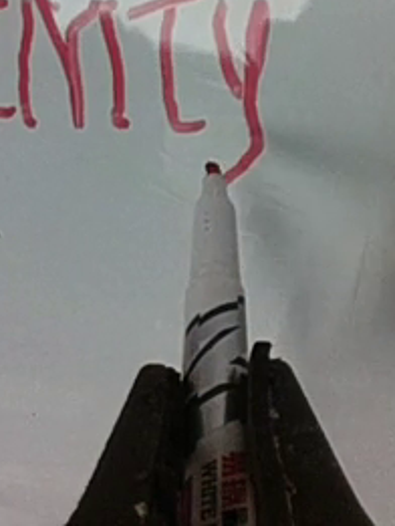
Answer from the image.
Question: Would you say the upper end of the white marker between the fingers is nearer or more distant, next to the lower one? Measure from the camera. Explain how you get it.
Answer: Ends: upper (x=216, y=164); lower (x=215, y=525)
Axis, lower to upper (right, down, forward): [0.02, -0.57, 0.82]
Result: More distant.

